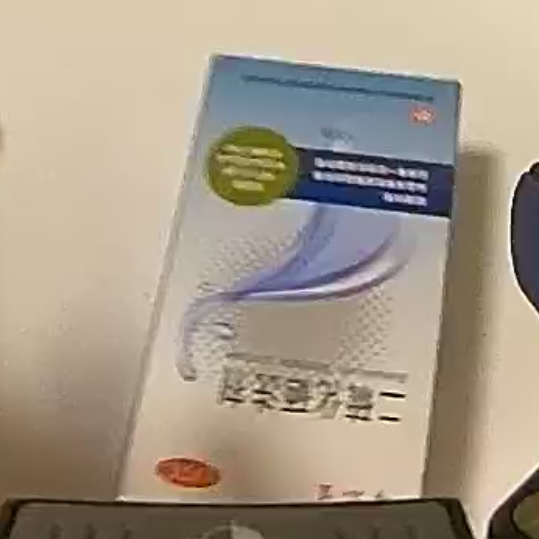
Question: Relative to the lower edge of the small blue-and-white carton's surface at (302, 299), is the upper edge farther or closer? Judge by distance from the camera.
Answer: Farther.

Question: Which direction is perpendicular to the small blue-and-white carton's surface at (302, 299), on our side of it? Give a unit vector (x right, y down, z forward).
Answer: x=0.00, y=-0.39, z=-0.92

